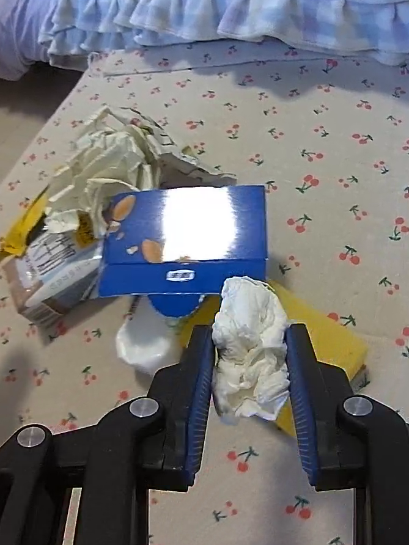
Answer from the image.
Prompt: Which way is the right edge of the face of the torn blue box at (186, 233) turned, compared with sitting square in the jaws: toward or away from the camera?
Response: toward

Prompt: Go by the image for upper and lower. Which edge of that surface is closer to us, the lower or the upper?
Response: lower

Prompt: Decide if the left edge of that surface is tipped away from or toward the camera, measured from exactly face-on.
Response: away

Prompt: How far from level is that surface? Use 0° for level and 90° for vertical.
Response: 7 degrees

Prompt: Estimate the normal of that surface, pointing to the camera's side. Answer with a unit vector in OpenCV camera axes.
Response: [-0.28, -0.34, -0.90]

